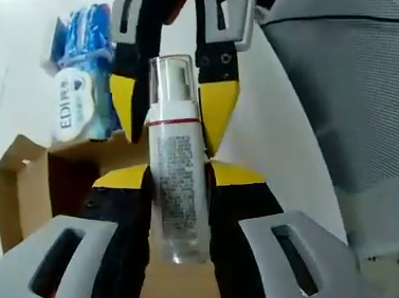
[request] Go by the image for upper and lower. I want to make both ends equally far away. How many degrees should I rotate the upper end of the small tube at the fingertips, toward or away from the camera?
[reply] Turn it toward the camera by 8°
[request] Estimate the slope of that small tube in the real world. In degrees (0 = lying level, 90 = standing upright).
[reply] 5°
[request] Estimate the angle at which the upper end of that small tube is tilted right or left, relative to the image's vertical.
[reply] Left by 3°
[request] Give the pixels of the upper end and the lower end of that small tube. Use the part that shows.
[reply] column 172, row 55 and column 181, row 264
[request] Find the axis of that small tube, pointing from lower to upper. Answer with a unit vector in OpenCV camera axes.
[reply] (-0.08, -0.99, 0.15)
